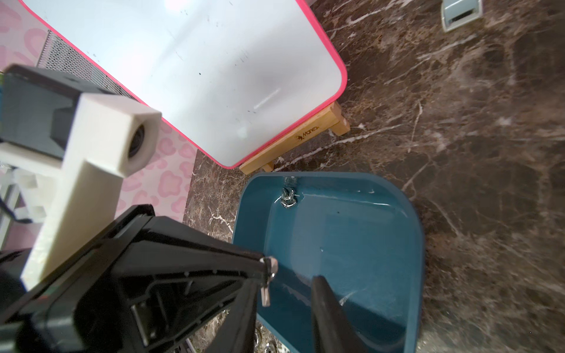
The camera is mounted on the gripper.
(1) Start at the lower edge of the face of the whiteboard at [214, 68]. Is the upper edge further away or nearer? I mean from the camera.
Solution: nearer
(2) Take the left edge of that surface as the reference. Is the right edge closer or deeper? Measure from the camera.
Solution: closer
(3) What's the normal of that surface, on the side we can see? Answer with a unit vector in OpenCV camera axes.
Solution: x=-0.26, y=0.74, z=-0.62
